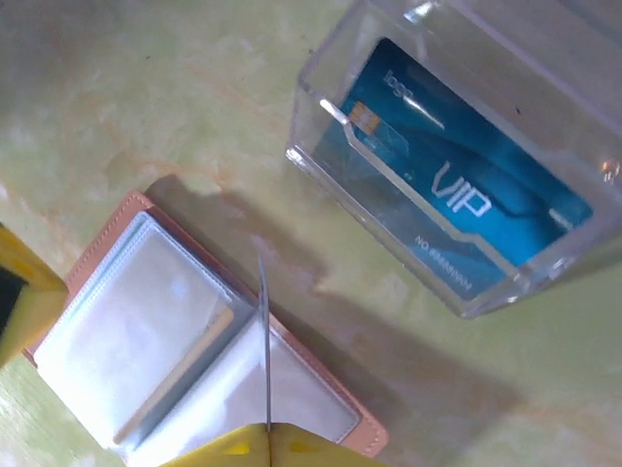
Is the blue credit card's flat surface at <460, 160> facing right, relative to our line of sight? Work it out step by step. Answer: Normal (right, down, forward): [-0.54, 0.35, -0.76]
Result: No.
